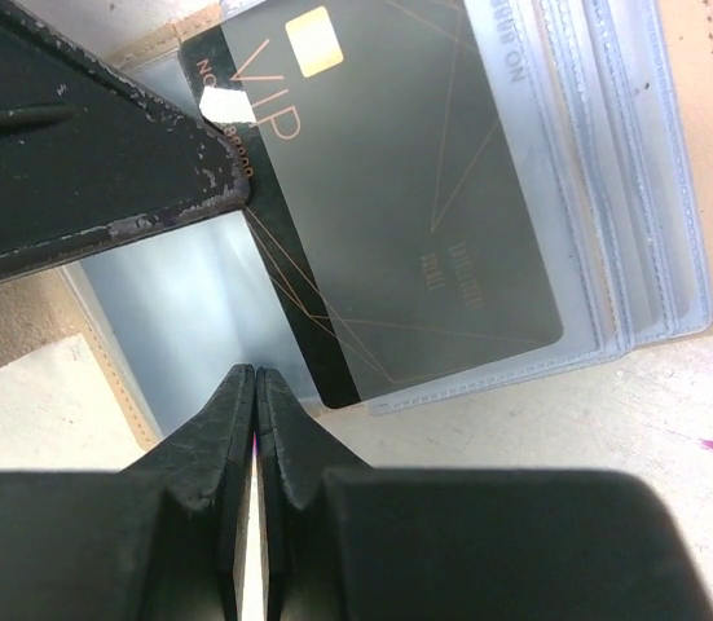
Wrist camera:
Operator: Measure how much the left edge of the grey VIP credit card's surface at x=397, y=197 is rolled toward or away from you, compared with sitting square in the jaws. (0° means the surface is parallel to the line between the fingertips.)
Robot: Away from me by 13 degrees
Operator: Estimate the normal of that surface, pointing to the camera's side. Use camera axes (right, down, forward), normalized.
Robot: (-0.07, 0.27, -0.96)
